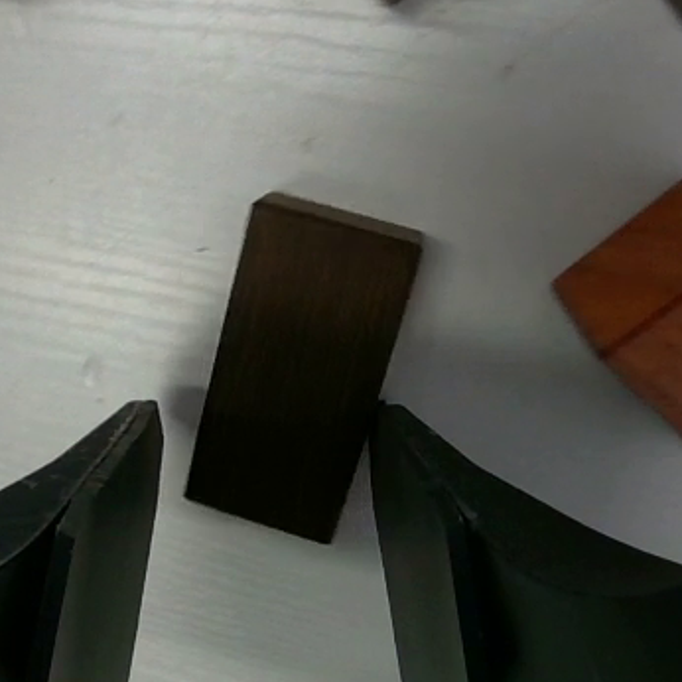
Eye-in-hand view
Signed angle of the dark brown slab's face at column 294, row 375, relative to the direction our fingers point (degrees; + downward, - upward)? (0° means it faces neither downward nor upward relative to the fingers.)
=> -35
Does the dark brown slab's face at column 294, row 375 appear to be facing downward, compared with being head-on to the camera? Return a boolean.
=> True
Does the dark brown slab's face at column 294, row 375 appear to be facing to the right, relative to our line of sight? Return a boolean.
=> False
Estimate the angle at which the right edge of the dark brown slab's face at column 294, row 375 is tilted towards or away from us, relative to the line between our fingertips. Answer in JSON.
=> {"direction": "towards", "degrees": 11}
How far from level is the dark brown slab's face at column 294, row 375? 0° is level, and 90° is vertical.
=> 1 deg
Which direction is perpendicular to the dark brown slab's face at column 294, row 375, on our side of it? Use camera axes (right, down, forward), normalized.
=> (-0.10, 0.28, -0.95)
